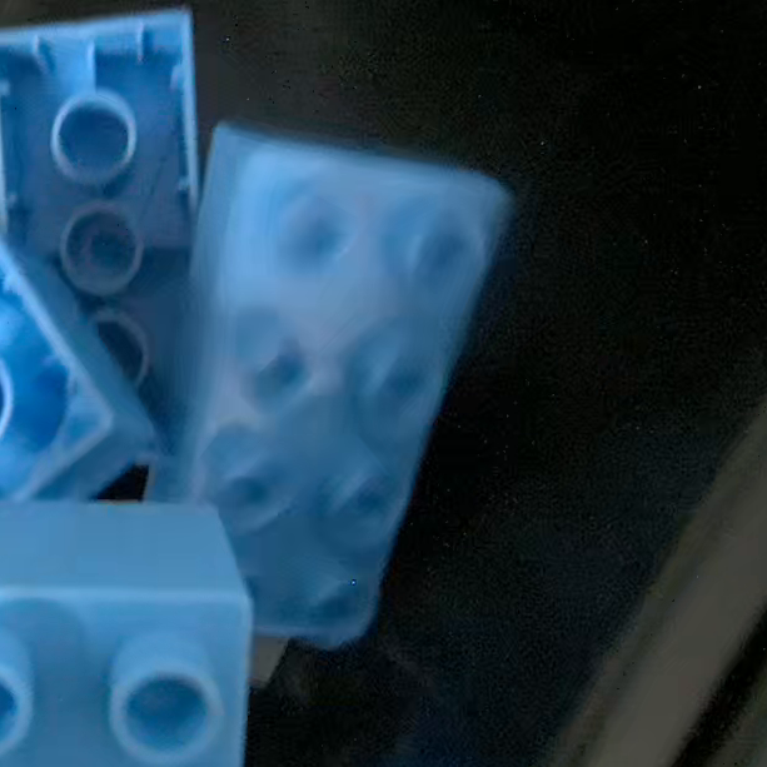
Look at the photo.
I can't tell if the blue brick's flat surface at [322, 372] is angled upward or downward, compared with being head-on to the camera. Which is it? Down
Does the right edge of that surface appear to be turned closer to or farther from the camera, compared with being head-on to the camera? Farther
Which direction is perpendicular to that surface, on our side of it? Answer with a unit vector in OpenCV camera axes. x=0.30, y=0.23, z=-0.92
